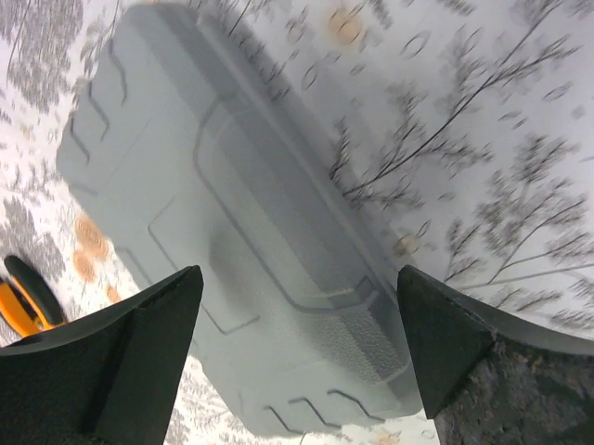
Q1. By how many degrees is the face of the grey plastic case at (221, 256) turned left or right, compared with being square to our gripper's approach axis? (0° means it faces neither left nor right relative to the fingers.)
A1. left by 30°

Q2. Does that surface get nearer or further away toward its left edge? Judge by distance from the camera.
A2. further away

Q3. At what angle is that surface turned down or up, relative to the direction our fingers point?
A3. up by 28°

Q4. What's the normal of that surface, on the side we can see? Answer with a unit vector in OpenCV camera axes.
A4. (-0.48, 0.33, -0.82)

